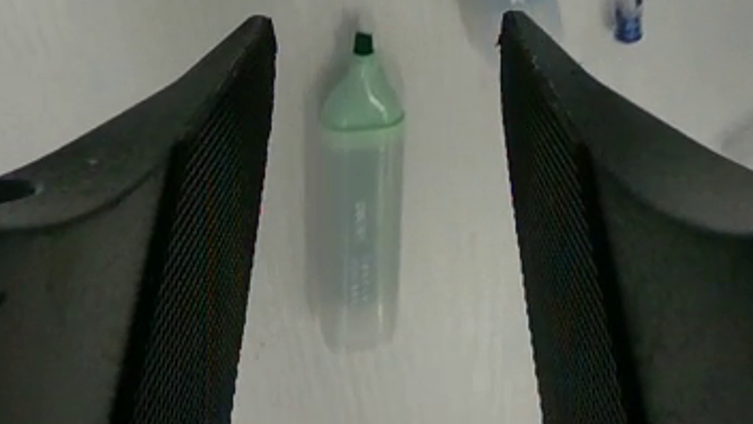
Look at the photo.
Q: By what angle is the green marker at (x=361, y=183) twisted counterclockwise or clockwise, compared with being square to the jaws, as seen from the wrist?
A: clockwise by 2 degrees
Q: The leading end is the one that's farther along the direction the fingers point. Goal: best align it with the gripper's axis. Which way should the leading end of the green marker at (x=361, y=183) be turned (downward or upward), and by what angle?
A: turn it downward by 63 degrees
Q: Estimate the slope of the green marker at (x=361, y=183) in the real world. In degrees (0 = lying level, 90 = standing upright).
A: 2 degrees
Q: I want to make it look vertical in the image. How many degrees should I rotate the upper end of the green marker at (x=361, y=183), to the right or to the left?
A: turn it to the left by 1 degree
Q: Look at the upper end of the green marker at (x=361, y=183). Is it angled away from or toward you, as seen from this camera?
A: toward me
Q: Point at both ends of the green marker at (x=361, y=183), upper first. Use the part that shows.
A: (x=364, y=33) and (x=358, y=348)
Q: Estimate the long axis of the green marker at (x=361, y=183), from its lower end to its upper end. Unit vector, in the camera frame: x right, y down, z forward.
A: [0.02, -0.75, -0.67]
